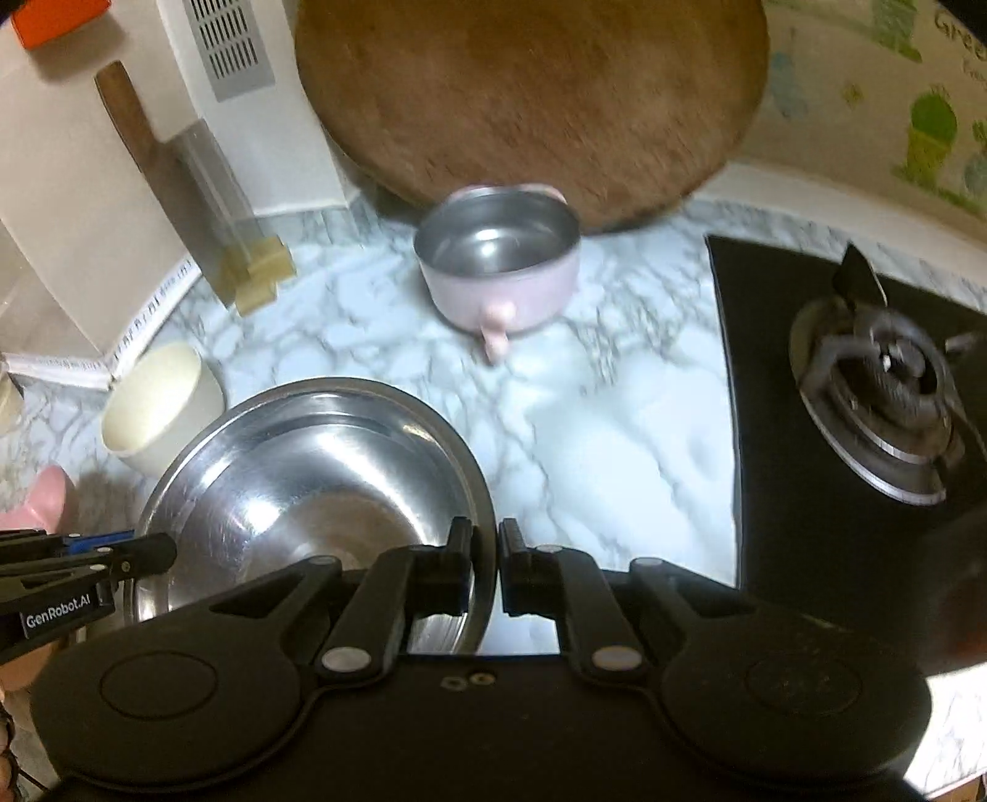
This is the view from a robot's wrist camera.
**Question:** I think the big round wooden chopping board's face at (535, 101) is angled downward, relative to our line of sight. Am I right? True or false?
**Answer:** true

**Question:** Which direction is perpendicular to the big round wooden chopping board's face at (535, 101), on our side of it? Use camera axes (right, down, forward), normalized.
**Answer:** x=-0.14, y=0.83, z=-0.54

